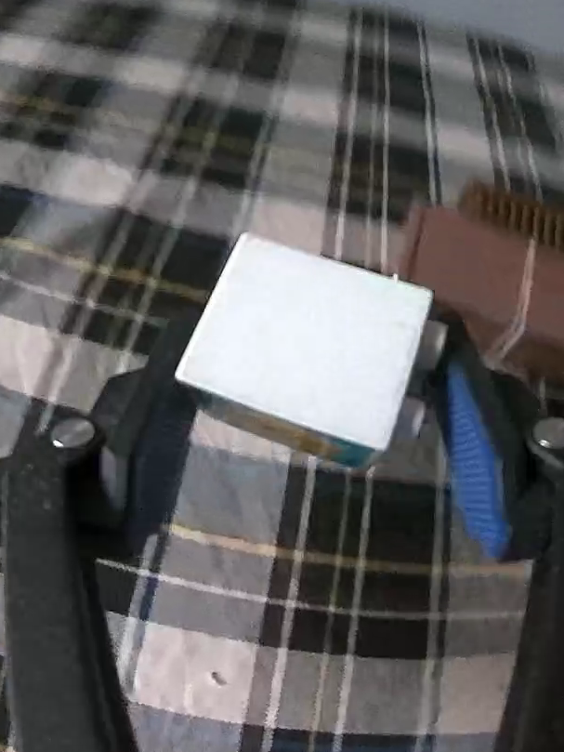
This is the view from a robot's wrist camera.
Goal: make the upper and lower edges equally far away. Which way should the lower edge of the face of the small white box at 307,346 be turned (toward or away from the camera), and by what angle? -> Turn it 18° away from the camera
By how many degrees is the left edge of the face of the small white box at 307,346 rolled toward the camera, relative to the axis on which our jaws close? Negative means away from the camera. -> 2
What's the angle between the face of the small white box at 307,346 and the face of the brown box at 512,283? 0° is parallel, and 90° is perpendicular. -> 18°
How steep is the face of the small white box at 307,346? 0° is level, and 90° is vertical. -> 15°
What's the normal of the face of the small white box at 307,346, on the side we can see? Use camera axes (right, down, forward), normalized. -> [-0.01, -0.26, -0.96]
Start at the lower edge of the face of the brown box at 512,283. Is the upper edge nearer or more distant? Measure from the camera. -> More distant
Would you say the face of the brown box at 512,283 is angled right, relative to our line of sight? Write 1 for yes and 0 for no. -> 1
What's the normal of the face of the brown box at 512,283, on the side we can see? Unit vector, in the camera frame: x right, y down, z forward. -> [0.19, -0.48, -0.86]
